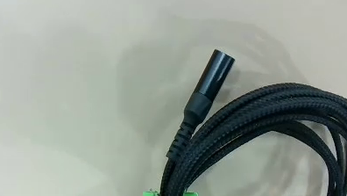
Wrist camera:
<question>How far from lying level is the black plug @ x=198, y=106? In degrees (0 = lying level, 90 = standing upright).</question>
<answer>3 degrees</answer>
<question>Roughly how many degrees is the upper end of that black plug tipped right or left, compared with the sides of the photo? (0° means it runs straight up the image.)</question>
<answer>Right by 27 degrees</answer>
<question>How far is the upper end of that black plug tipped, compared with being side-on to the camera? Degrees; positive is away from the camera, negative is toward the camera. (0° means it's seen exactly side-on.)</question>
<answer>-3</answer>
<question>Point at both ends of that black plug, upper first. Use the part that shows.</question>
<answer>x=224, y=53 and x=170, y=159</answer>
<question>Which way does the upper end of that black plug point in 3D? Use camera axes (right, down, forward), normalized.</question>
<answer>(0.45, -0.89, -0.07)</answer>
